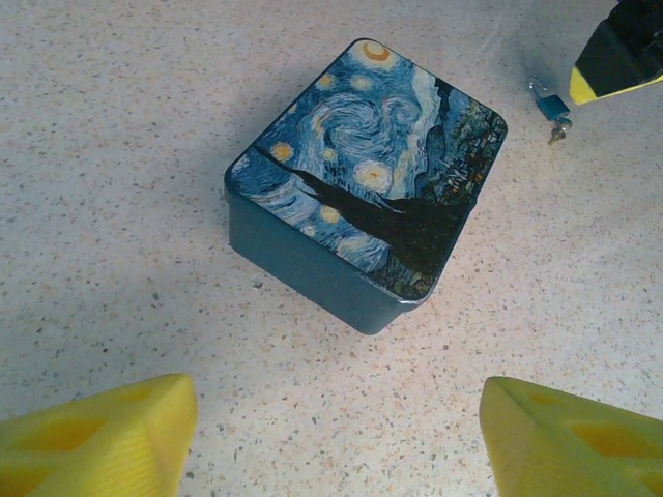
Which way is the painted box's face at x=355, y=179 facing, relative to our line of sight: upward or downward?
upward
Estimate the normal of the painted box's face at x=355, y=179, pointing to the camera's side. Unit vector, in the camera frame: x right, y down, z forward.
x=0.22, y=-0.44, z=-0.87
